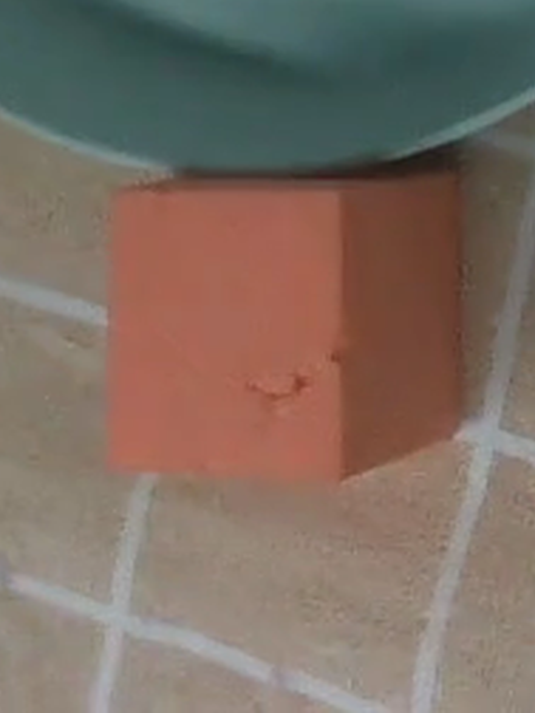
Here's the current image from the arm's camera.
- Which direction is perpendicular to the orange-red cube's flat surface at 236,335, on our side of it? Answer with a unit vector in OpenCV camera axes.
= x=-0.46, y=0.13, z=-0.88
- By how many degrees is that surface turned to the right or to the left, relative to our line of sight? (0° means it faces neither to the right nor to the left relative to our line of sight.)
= 28° left.
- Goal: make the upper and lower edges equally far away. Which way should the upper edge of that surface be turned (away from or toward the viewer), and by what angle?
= Turn it 8° away from the viewer.
